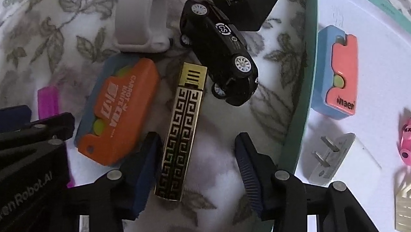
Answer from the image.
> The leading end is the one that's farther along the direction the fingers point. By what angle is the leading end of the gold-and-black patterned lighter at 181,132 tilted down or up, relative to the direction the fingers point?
Up by 56°.
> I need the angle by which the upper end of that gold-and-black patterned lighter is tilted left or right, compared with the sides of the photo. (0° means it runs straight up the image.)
Right by 11°.
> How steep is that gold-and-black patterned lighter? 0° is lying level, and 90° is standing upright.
1°.
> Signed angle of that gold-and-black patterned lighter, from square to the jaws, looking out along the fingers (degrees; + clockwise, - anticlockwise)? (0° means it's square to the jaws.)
12
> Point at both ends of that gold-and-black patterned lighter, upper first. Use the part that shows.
195,64 and 168,199
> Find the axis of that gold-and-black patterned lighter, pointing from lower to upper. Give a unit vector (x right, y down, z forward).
[0.17, -0.97, 0.18]
